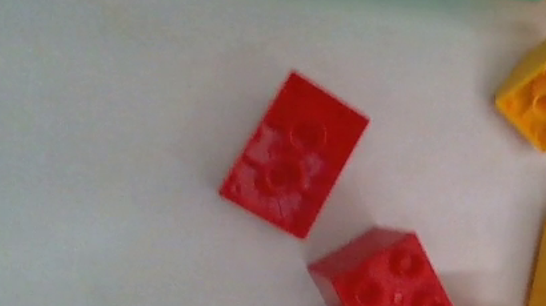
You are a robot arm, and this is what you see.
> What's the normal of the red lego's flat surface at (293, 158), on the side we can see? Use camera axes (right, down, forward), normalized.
x=0.09, y=-0.06, z=-0.99
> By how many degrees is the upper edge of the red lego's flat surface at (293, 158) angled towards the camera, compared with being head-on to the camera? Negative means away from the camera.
-3
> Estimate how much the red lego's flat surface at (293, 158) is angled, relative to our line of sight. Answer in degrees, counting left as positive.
-7
